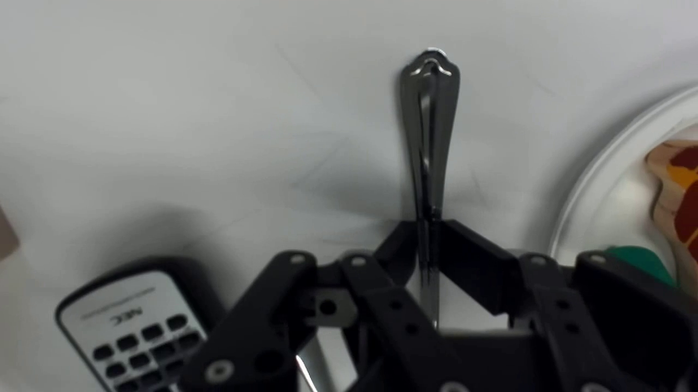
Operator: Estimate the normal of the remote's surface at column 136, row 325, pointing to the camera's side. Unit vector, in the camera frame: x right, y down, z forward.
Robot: [0.05, 0.20, -0.98]
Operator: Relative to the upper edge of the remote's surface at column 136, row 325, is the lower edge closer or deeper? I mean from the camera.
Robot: deeper
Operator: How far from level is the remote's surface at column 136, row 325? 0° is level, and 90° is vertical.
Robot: 4°
